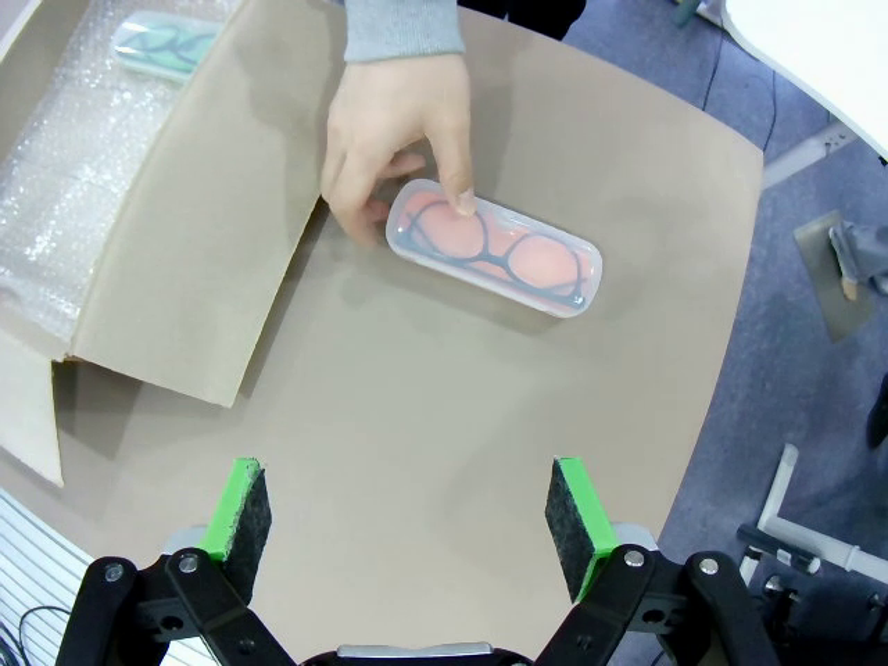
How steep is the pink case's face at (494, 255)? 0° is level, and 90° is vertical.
1°
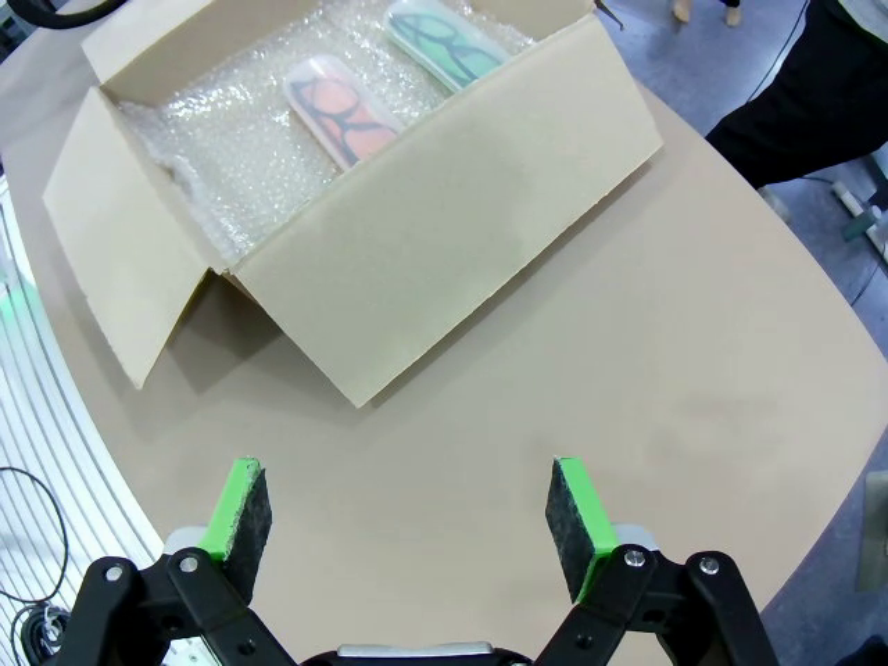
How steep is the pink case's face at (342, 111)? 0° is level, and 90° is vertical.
1°
